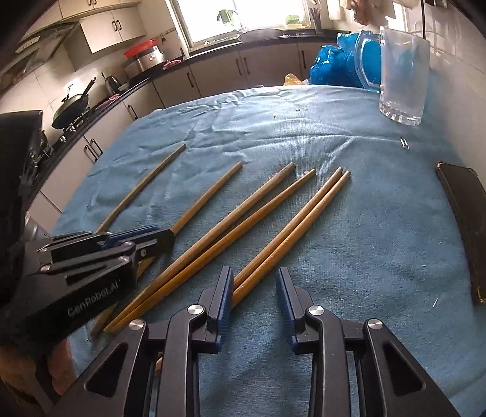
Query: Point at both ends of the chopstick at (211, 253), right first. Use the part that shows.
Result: (315, 170) and (109, 335)
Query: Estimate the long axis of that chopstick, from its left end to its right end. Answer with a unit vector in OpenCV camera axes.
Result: [0.77, -0.59, 0.24]
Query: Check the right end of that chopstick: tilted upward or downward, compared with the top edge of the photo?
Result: Up
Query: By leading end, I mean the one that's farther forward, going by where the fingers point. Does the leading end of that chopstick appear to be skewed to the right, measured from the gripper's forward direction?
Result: Yes
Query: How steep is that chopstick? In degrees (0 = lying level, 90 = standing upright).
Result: 0 degrees
